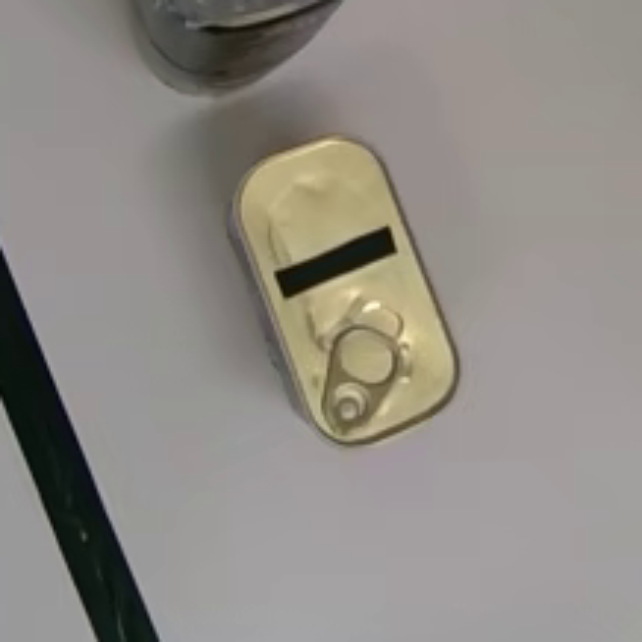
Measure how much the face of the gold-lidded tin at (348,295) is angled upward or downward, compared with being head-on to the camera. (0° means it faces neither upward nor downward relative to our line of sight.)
Up by 3°.
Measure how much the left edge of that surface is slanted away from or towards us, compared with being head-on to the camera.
Towards by 11°.
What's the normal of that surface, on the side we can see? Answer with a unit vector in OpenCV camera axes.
[0.18, -0.03, -0.98]
